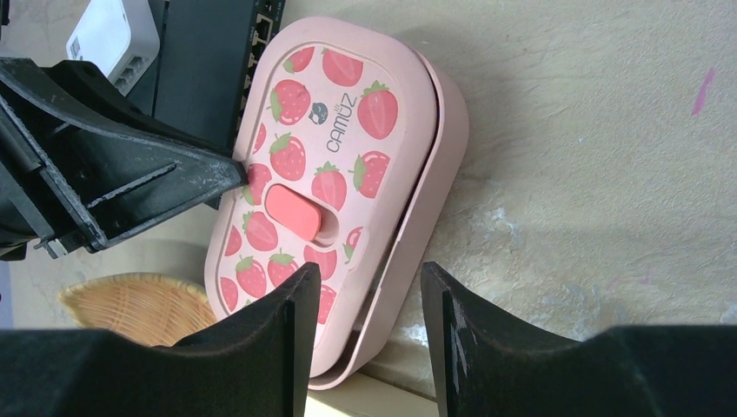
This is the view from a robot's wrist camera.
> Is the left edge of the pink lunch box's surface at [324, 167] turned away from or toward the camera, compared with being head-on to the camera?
away from the camera
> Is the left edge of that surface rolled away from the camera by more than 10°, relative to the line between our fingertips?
yes
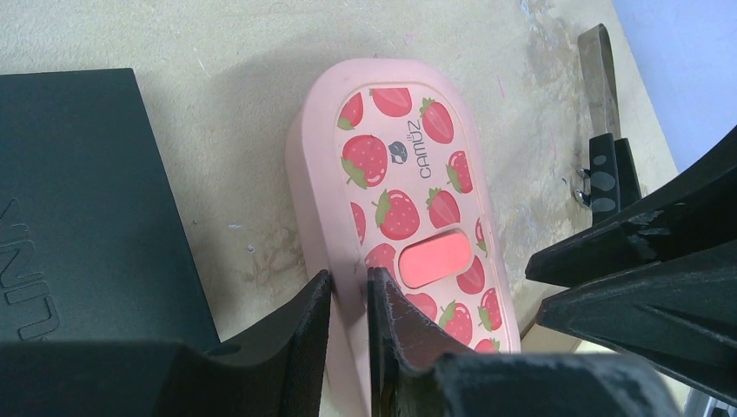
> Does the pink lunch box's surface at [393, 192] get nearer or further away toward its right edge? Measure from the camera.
further away
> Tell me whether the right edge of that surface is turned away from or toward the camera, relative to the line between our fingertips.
away from the camera
